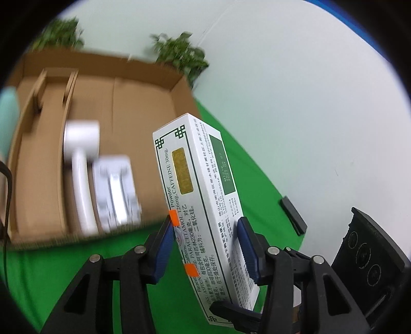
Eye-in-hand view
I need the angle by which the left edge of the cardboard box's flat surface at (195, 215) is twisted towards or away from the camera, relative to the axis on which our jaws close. away from the camera by 24°
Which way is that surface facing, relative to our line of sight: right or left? left
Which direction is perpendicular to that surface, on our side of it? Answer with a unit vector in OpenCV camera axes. (-0.40, -0.05, -0.91)
